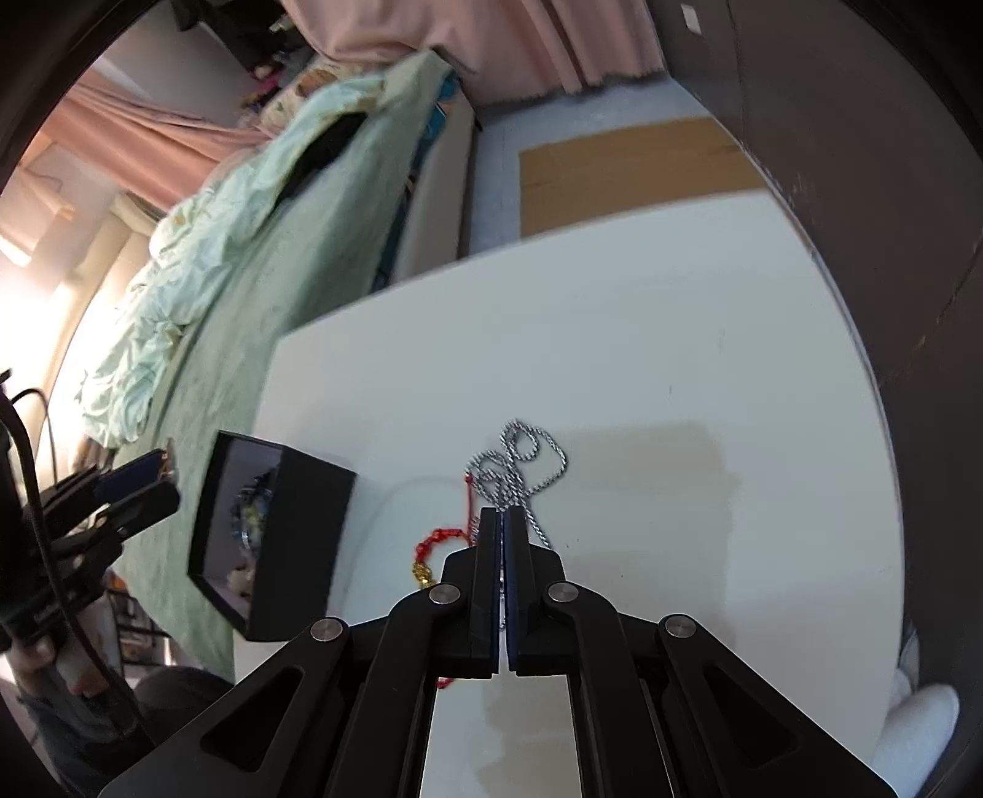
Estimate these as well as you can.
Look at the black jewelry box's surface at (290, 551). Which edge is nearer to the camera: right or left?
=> left
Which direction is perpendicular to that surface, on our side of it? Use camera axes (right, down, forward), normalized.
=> x=0.88, y=0.04, z=-0.47
